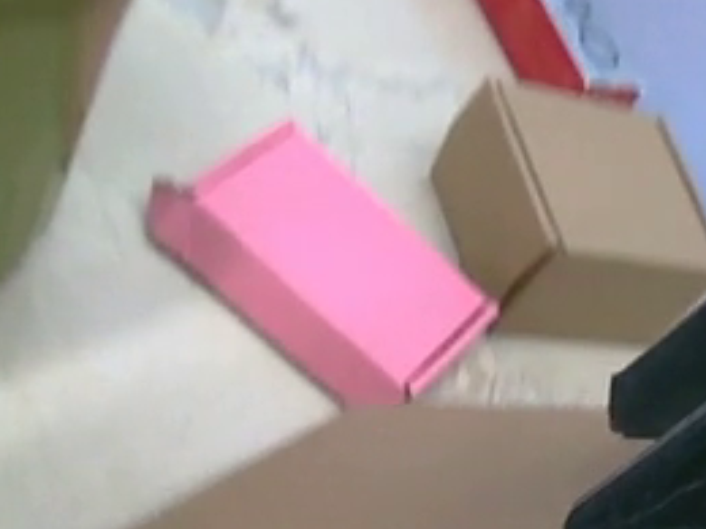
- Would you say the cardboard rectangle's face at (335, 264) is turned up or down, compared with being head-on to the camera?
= up
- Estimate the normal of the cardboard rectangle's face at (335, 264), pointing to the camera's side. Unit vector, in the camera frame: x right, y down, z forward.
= [0.42, -0.64, -0.64]
